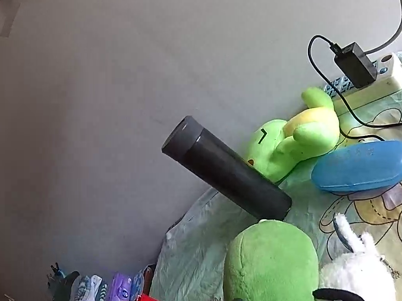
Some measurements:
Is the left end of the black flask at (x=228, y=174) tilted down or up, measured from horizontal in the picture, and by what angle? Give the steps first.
Ends: left (x=172, y=130); right (x=284, y=218)
Result: 38° up
